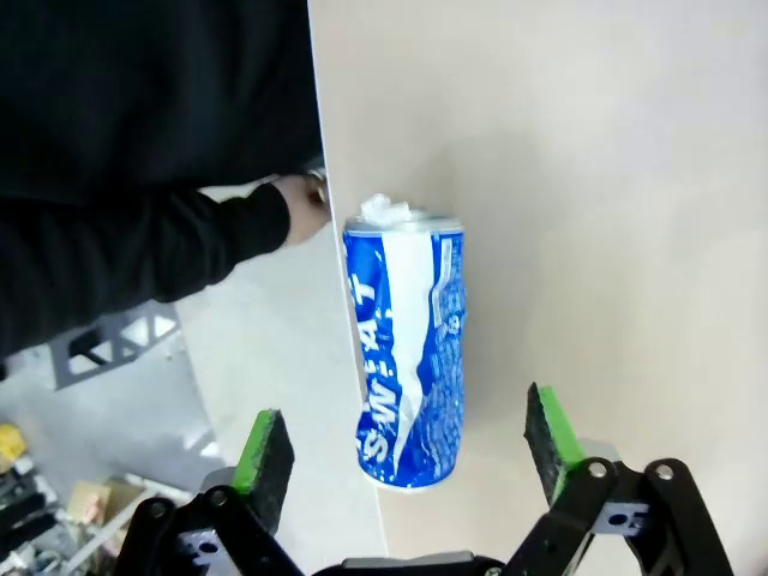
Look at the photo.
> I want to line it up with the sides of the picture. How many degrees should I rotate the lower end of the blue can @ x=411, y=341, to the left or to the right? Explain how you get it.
Ends: lower x=413, y=490; upper x=407, y=193
Result: turn it left by 1 degree
